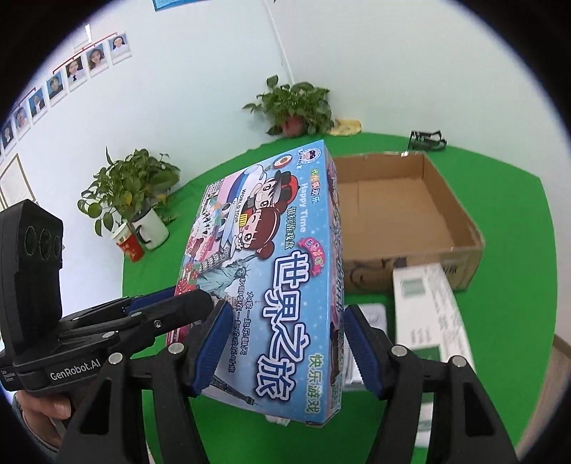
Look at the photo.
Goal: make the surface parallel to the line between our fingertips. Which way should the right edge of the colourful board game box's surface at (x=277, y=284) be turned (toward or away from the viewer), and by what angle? turn it 28 degrees away from the viewer
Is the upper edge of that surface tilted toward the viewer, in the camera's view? no
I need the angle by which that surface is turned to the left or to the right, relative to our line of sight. 32 degrees left
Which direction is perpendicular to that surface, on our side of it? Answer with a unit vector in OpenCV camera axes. [-0.48, -0.48, -0.74]
